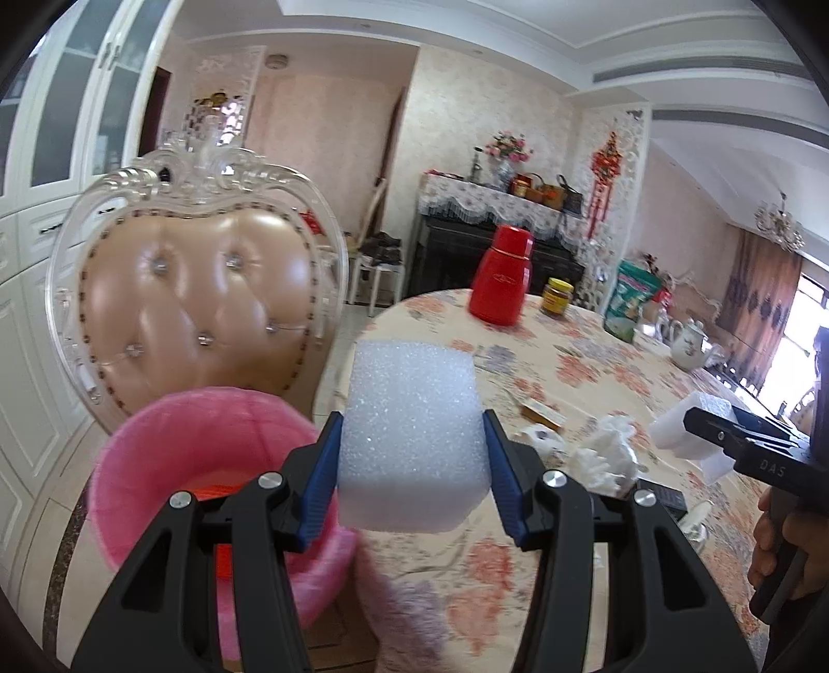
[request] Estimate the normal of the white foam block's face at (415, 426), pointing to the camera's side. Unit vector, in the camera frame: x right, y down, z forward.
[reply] (0.10, -0.71, -0.70)
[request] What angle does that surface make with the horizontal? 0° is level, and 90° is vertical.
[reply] 20°
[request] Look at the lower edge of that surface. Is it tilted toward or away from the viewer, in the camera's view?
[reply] Toward the viewer
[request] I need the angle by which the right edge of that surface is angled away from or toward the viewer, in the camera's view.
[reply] 7° away from the viewer
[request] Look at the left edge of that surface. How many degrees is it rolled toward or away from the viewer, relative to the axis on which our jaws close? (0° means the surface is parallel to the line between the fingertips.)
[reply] 5° toward the viewer
